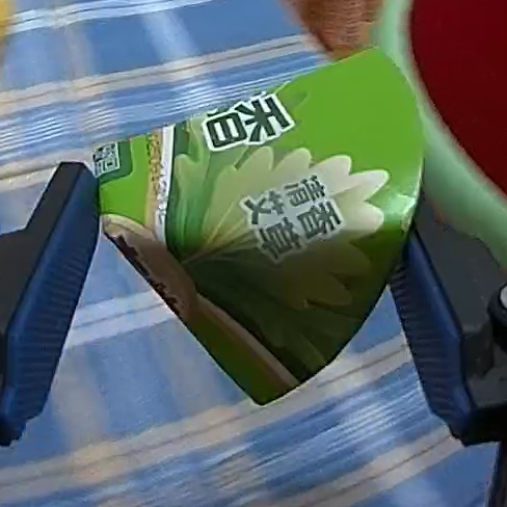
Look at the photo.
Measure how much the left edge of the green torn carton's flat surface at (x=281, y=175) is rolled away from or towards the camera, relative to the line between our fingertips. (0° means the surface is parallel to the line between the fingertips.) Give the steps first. Normal (right, down, forward): [-0.24, -0.39, -0.89]
Line between the fingertips: [1.00, 0.00, 0.03]
Result: 16 degrees away.
